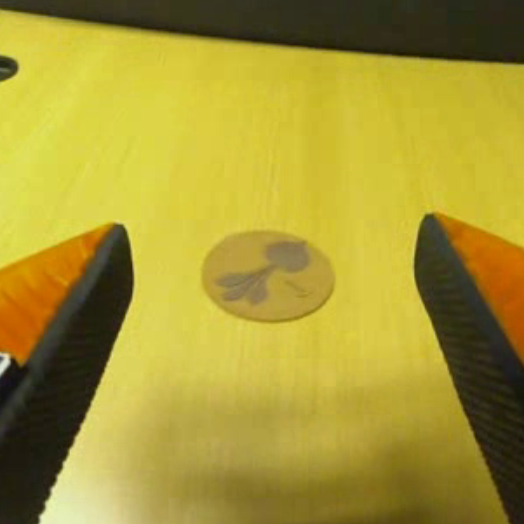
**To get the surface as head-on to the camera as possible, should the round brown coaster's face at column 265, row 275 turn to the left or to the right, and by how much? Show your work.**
Normal (right, down, forward): (0.07, -0.59, -0.80)
Result: Turn it left by 5 degrees

